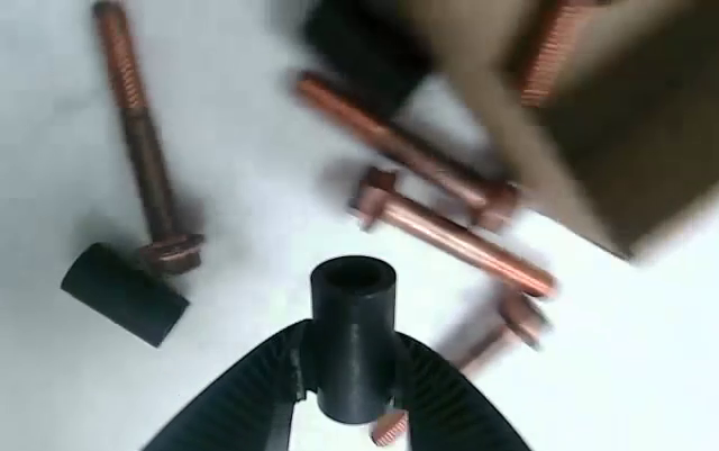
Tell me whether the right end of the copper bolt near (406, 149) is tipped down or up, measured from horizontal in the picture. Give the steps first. Ends: right (512, 214); left (297, 82)
Result: down
